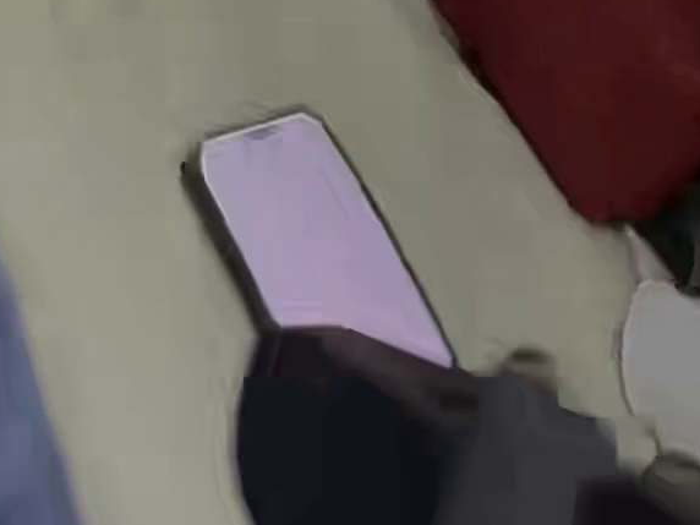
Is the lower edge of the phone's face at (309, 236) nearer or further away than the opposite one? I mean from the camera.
Nearer.
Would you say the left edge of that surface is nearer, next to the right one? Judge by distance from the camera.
Yes.
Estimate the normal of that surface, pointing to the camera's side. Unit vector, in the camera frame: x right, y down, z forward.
[0.59, -0.43, -0.68]
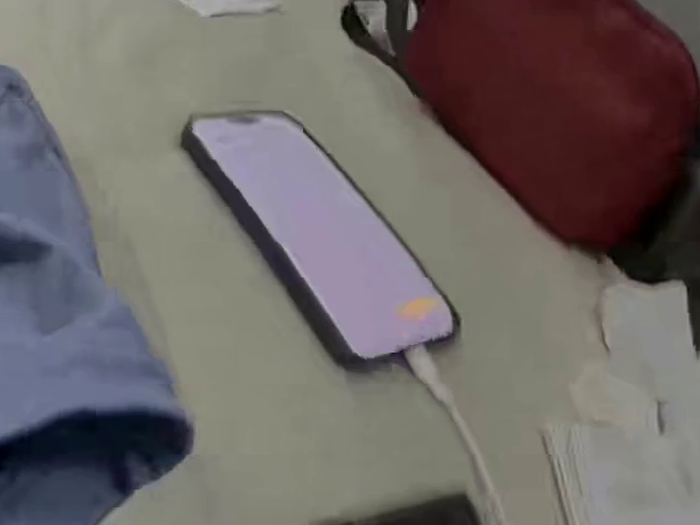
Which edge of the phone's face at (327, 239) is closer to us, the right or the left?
Left.
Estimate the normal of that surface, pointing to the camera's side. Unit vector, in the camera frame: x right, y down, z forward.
[0.45, -0.69, -0.57]
